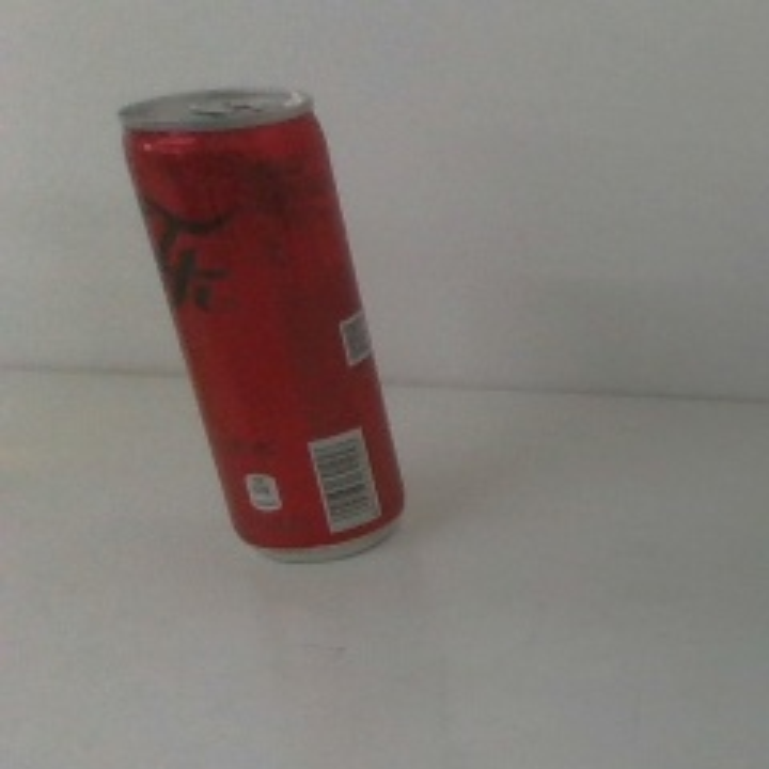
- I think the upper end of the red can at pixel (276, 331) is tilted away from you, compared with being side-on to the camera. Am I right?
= No
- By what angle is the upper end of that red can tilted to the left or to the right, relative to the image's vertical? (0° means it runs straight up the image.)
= Left by 15°
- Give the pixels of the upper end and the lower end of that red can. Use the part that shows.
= (211, 90) and (338, 555)
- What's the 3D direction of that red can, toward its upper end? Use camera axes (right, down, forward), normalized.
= x=-0.18, y=-0.92, z=-0.35
